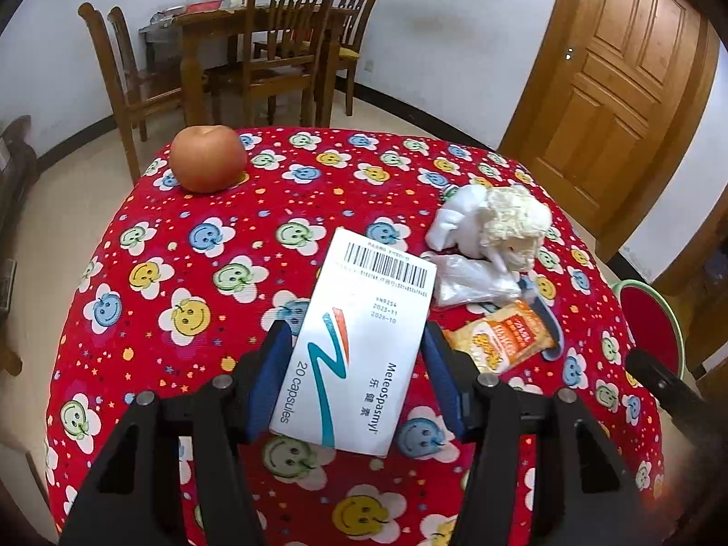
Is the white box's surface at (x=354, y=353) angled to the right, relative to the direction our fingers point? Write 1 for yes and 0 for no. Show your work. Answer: Normal (right, down, forward): [0.25, -0.24, -0.94]
Fingers: [-0.03, -0.33, 0.94]
Result: 1
